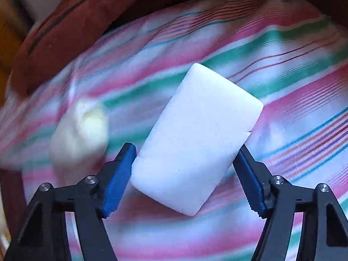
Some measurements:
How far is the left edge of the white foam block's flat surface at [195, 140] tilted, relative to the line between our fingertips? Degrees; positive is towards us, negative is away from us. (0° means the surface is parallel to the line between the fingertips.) -1
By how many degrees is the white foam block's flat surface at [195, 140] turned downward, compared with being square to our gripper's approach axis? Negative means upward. -19
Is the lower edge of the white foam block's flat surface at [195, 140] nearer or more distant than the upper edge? More distant
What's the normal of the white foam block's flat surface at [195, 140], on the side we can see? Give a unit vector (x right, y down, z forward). x=-0.07, y=0.10, z=-0.99
